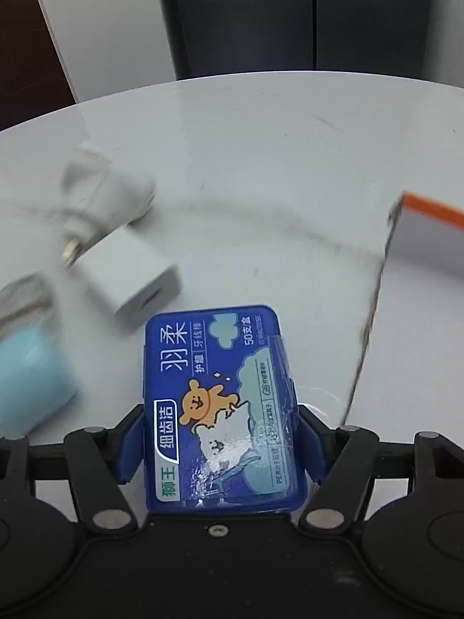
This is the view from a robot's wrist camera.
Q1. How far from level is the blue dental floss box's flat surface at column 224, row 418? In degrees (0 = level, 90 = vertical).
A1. 6°

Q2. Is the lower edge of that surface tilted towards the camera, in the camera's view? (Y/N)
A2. Y

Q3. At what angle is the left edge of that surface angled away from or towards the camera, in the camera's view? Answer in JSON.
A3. {"direction": "away", "degrees": 1}

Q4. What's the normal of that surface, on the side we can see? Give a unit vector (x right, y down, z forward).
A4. (-0.01, -0.61, -0.79)

